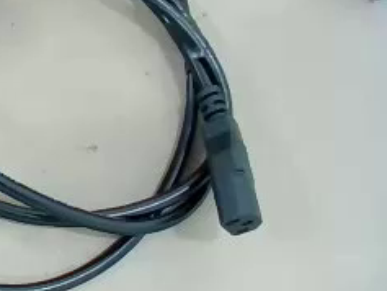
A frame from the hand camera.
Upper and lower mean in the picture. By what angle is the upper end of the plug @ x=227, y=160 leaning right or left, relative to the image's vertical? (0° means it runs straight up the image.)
13 degrees left
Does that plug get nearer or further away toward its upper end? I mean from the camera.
further away
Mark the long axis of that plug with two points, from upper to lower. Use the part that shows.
x=208, y=88 and x=242, y=233
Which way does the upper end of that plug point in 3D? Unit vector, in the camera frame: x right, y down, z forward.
(-0.20, -0.87, 0.46)
